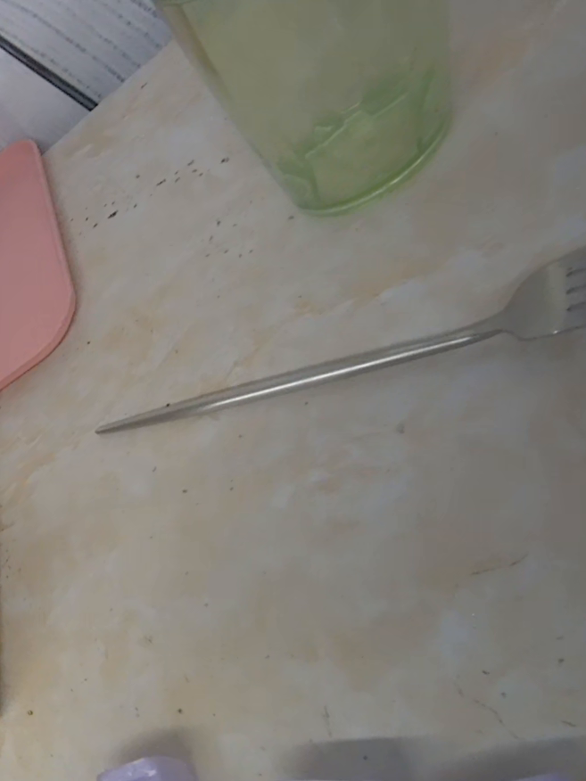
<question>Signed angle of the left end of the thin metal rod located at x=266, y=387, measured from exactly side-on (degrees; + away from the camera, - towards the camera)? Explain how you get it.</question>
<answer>Ends: left x=96, y=431; right x=502, y=327
Axis, right to left (right, down, forward): (-0.95, 0.19, 0.26)
Result: 17</answer>
